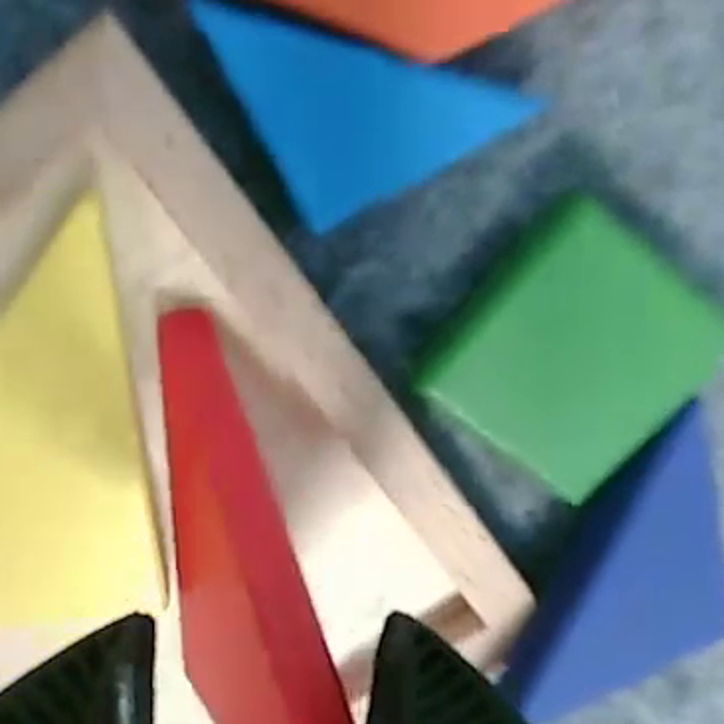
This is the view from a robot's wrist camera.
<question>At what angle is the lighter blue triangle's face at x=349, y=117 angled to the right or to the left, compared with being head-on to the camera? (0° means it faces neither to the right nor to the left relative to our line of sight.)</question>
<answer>right by 8°</answer>
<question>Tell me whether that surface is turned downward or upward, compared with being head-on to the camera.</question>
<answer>down</answer>
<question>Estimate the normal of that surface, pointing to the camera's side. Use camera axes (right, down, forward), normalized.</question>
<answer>[0.14, 0.39, -0.91]</answer>
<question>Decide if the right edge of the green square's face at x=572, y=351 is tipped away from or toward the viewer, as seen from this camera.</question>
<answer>away</answer>
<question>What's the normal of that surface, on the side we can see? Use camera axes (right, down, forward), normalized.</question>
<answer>[0.14, 0.34, -0.93]</answer>
